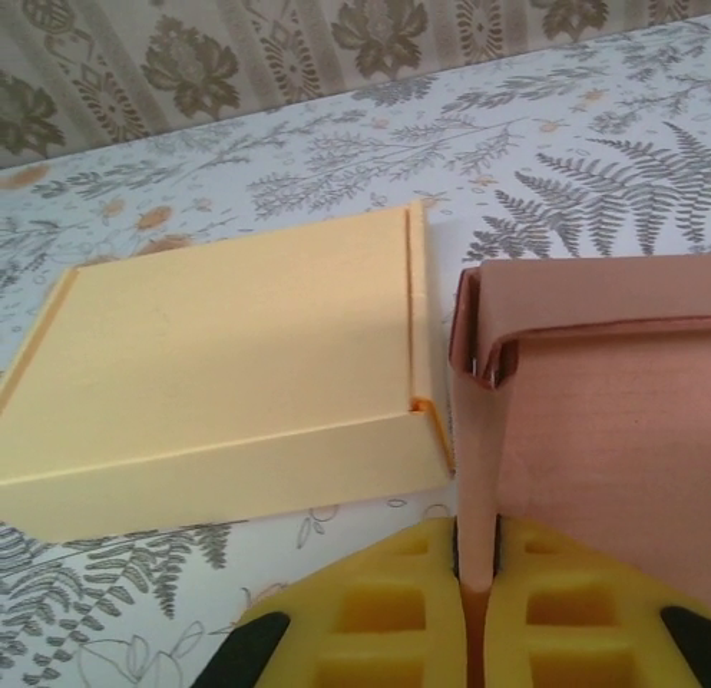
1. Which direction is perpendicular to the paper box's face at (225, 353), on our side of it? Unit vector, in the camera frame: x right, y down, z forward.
(-0.30, -0.64, -0.71)
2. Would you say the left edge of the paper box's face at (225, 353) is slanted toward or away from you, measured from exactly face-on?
Away
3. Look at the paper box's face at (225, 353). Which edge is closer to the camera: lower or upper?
Lower
